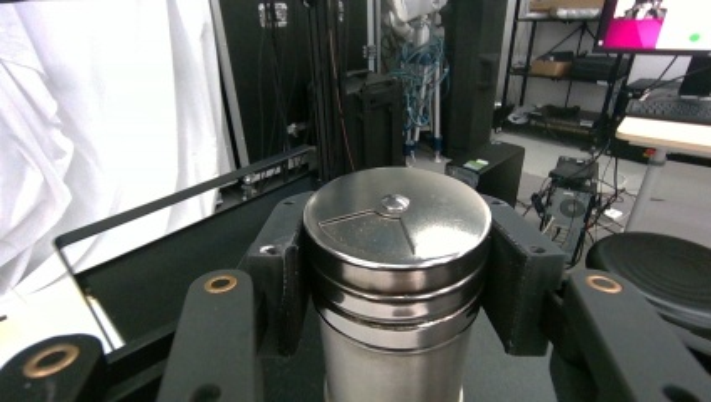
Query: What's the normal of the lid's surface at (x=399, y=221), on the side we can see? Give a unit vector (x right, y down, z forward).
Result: x=-0.02, y=-0.86, z=-0.51
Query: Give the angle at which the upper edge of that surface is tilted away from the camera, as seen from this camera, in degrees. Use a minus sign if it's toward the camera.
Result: 56
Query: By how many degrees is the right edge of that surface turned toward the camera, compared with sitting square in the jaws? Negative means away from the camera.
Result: 2
